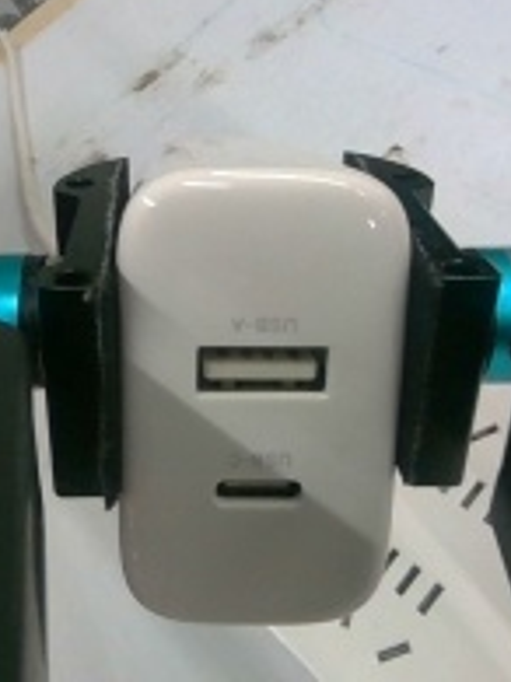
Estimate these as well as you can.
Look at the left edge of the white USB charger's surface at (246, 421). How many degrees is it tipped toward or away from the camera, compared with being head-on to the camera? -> Toward by 4°.
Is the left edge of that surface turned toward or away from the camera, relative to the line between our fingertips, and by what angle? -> Away by 2°.
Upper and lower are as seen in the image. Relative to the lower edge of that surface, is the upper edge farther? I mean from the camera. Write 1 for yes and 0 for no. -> 0
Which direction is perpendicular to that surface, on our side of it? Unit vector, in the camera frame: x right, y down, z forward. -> x=0.07, y=0.34, z=-0.94
